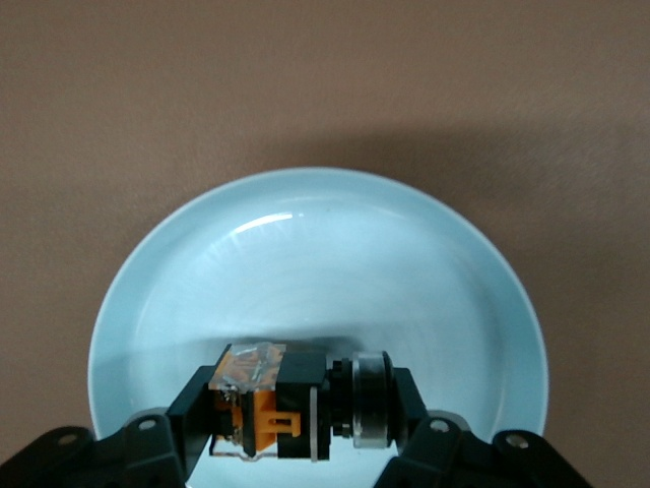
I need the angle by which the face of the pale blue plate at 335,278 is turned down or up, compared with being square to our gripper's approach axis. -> 8° down.
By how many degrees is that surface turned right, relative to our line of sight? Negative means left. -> -1
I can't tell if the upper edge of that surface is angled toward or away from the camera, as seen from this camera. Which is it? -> Toward the camera.
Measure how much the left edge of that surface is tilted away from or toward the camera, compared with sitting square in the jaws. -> 2° away from the camera.
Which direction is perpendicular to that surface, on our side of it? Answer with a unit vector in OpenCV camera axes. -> (-0.05, 0.22, -0.97)
